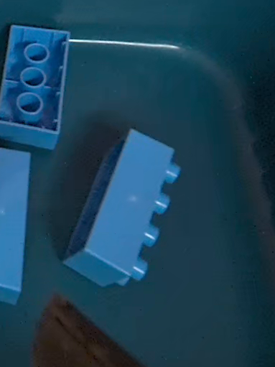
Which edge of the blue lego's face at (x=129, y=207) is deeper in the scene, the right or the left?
Right.
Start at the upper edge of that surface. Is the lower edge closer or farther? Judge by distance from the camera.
Closer.
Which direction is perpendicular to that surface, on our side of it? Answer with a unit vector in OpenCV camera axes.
(0.37, -0.35, -0.86)
